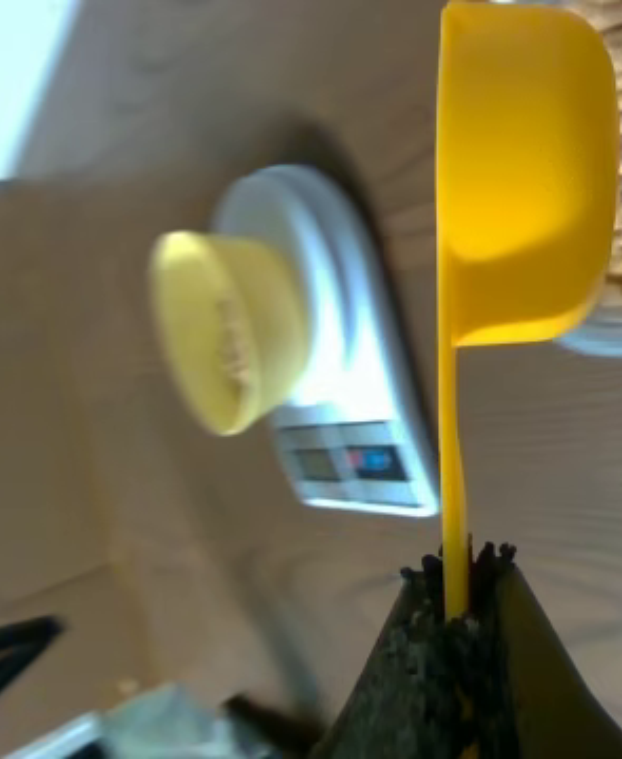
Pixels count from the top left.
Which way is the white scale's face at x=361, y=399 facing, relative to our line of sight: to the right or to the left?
left
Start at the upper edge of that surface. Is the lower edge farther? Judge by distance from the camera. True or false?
true
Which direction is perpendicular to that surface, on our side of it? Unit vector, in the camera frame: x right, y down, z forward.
[-0.80, 0.36, -0.48]
